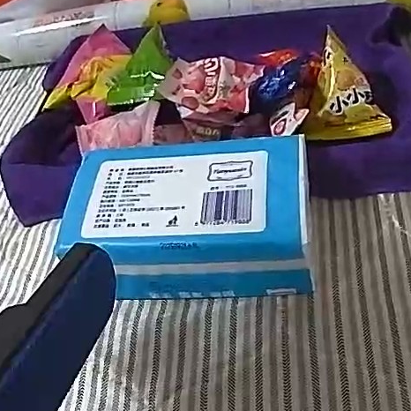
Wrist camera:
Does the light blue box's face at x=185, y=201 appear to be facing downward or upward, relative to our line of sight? up
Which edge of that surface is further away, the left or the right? left
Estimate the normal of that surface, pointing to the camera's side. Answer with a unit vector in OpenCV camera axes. x=-0.23, y=-0.62, z=-0.75
